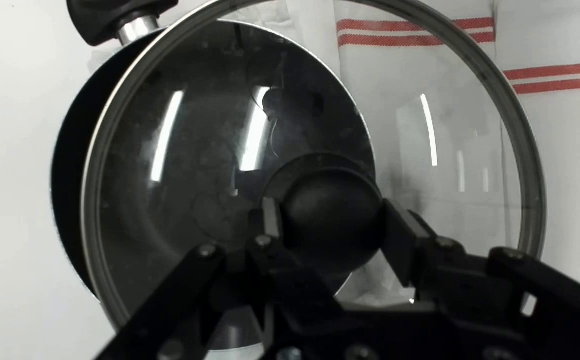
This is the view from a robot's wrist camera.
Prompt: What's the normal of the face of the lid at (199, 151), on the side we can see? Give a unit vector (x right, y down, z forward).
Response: [0.12, 0.04, -0.99]

